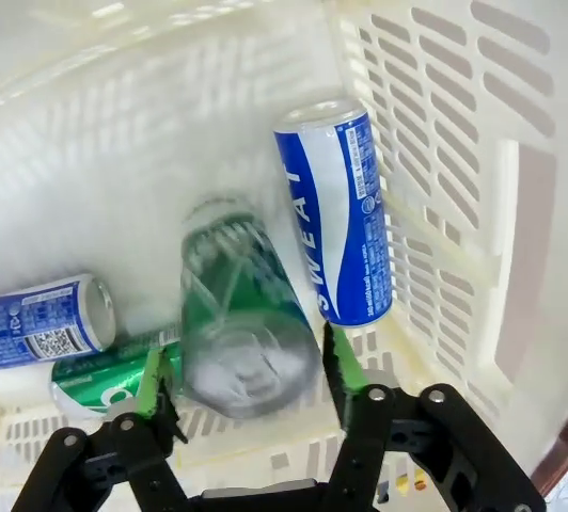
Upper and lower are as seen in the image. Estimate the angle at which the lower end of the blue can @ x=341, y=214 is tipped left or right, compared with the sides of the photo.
Right by 12°
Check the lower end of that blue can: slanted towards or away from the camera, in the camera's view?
Away from the camera
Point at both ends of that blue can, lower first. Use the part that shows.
x=362, y=326 and x=313, y=104
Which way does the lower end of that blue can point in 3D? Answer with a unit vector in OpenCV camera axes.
[0.25, 0.86, 0.45]
